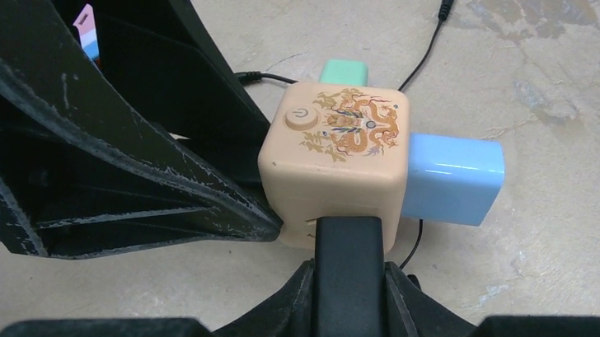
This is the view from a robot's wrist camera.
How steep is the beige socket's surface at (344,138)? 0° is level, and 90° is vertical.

21°

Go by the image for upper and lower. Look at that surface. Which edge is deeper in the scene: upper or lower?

the upper edge

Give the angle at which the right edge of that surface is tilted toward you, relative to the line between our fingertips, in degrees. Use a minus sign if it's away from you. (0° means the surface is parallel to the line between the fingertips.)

-2

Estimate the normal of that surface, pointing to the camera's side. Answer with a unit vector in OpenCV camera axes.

[-0.09, -0.64, -0.76]

